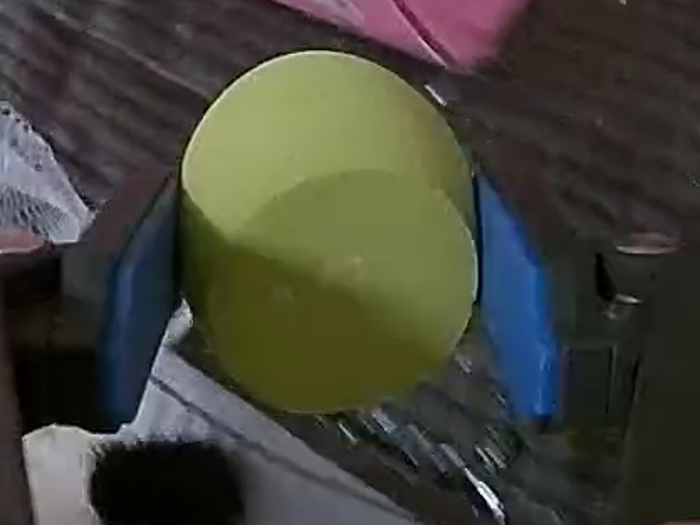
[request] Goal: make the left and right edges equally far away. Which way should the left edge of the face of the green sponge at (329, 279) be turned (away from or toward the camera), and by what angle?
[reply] Turn it 3 degrees toward the camera
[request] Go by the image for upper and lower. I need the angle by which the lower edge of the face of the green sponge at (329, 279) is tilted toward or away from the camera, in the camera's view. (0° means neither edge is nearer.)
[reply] 25 degrees away
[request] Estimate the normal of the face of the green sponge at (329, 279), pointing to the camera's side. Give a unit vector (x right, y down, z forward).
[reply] (-0.03, 0.40, -0.91)
